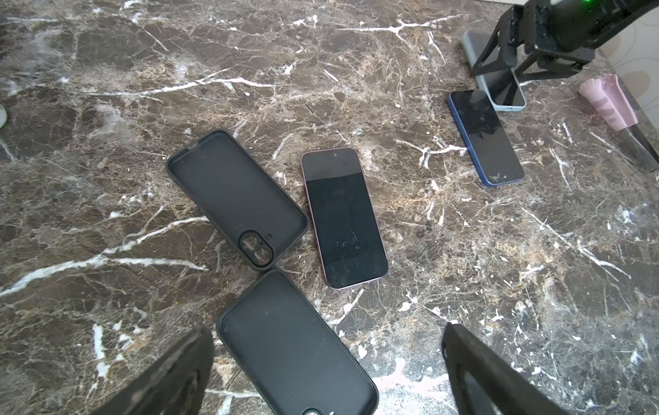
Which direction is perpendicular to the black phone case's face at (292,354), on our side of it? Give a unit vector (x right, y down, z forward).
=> x=0.19, y=-0.32, z=-0.93
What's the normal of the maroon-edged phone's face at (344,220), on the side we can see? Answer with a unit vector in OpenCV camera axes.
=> x=0.18, y=-0.32, z=-0.93
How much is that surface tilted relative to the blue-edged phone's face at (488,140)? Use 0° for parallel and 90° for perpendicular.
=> 0 deg.
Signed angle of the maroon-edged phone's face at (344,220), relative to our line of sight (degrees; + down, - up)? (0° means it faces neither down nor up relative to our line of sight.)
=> -16
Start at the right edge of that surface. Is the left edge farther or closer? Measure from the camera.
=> Closer.
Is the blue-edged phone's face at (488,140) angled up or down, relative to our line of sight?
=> Up.
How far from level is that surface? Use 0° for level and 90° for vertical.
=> 1 deg.
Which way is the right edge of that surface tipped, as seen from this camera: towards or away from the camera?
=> Away.
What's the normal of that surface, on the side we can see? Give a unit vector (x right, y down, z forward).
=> x=0.18, y=-0.32, z=-0.93
